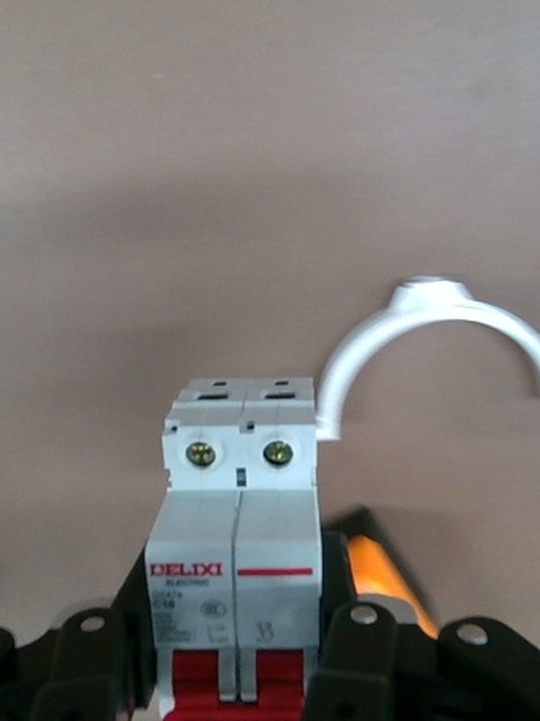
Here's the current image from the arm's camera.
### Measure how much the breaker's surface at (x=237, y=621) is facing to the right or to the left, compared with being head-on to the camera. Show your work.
Normal (right, down, forward): x=-0.06, y=0.12, z=-0.99
Result: 7 degrees left

